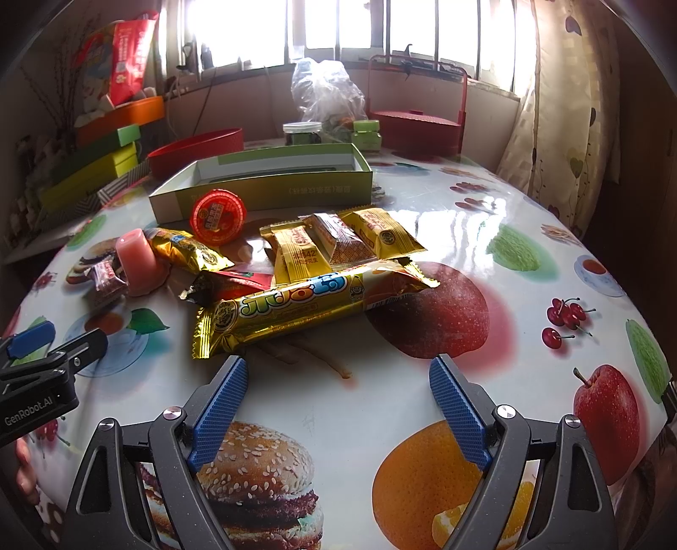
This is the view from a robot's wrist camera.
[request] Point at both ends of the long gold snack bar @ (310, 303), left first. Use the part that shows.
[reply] (187, 337) and (434, 267)
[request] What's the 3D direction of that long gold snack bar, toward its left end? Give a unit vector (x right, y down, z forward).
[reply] [-0.94, 0.25, -0.24]
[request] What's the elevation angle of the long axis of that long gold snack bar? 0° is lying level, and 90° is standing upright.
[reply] 2 degrees
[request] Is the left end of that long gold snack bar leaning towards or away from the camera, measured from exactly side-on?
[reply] towards
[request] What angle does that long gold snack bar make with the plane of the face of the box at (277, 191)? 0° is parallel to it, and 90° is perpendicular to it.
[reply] 16 degrees
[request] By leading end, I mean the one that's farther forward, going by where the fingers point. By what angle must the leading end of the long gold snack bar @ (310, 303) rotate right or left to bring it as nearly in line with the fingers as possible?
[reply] turn it left by 73 degrees
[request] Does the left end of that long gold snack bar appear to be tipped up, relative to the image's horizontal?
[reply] no
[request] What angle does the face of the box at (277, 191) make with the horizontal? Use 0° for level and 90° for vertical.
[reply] 90 degrees
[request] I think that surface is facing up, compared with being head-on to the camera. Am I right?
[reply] no
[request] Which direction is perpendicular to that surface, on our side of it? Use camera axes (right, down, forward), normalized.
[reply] [0.08, 0.64, -0.77]
